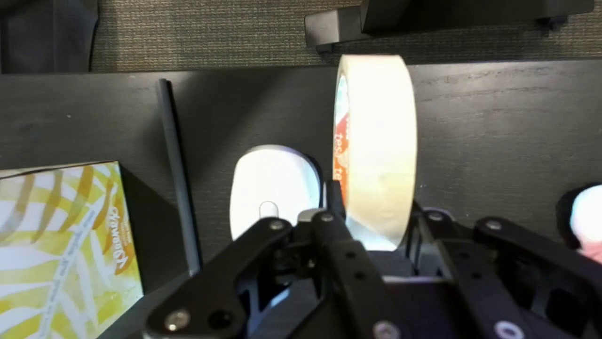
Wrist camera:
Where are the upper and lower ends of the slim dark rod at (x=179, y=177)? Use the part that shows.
(x=162, y=78) and (x=197, y=274)
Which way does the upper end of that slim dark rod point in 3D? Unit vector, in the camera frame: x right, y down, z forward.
[-0.14, -0.99, -0.10]
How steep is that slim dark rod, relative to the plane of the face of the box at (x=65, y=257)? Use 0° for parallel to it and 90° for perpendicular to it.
2 degrees.
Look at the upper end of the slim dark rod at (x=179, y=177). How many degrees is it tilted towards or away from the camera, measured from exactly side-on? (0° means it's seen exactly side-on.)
Towards by 4 degrees.
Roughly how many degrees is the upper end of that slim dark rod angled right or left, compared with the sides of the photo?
Left by 10 degrees.
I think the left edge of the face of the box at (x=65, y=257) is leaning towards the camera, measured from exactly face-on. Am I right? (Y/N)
Y
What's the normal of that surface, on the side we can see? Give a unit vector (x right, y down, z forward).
[0.99, -0.10, -0.10]
